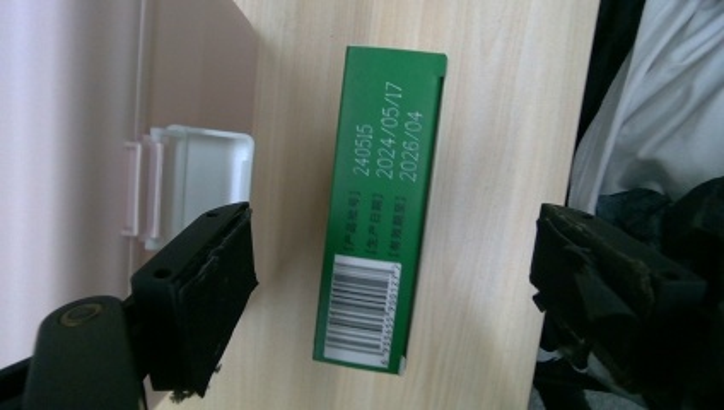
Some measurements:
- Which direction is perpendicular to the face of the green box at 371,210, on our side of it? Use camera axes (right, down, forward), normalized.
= [-0.07, 0.05, -1.00]
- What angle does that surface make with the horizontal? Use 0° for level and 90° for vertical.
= 2°
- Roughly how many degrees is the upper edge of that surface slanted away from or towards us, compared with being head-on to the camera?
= Towards by 4°
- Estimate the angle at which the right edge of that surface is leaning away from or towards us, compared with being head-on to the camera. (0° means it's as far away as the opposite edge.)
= Towards by 2°
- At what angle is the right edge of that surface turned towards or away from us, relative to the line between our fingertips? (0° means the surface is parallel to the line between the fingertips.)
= Towards by 4°
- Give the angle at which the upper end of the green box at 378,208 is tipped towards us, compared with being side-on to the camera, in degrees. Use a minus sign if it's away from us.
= 4
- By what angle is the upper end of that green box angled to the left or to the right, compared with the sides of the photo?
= Right by 7°
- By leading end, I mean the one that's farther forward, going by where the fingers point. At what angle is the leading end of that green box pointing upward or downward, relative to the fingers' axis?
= Up by 75°
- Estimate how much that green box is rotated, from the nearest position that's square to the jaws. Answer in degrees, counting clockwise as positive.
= 7
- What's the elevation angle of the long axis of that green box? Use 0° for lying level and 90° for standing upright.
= 2°
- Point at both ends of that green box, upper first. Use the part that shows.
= 398,49 and 357,367
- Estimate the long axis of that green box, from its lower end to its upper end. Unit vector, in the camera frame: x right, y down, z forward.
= [0.13, -0.99, -0.05]
